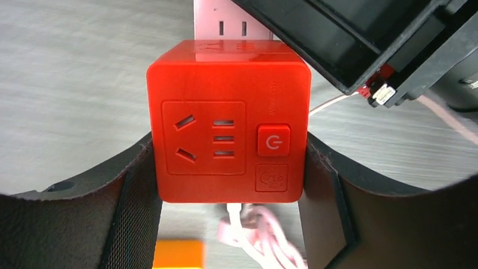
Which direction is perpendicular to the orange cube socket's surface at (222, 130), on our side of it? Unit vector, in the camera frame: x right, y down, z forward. (0.02, 0.41, -0.91)
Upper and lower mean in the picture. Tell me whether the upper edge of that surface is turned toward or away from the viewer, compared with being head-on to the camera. Toward.
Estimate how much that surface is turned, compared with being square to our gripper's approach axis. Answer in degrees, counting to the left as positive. -1
